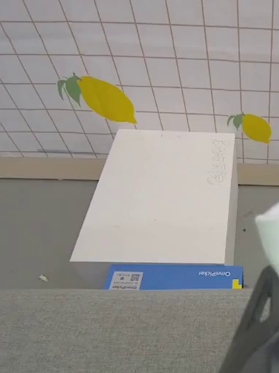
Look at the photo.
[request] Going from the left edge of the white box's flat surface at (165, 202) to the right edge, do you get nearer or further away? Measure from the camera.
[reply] nearer
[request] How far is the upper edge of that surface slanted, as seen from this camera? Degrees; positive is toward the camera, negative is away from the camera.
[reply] -41
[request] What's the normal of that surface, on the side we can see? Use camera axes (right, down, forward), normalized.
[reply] [-0.24, -0.67, -0.70]
